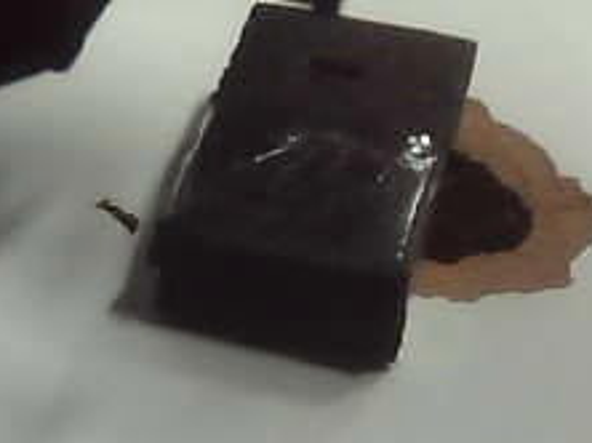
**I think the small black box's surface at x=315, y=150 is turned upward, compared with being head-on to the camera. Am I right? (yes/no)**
Yes

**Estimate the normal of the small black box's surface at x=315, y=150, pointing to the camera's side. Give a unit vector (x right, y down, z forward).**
x=0.19, y=-0.74, z=-0.64

